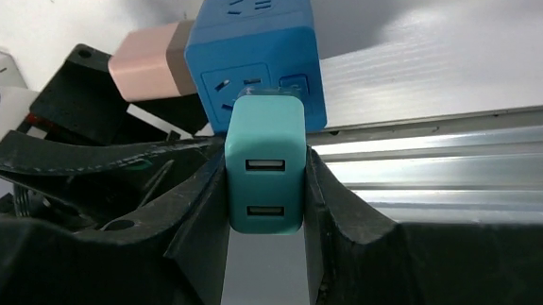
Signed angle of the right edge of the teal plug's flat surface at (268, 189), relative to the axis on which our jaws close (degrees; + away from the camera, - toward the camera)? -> 1
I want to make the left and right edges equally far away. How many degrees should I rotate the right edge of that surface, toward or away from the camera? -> turn it away from the camera by 2°
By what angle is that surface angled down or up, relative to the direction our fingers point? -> up by 27°
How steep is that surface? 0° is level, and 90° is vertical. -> 29°
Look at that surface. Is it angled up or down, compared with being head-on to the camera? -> down
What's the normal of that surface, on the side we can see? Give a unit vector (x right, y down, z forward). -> [-0.03, 0.49, -0.87]
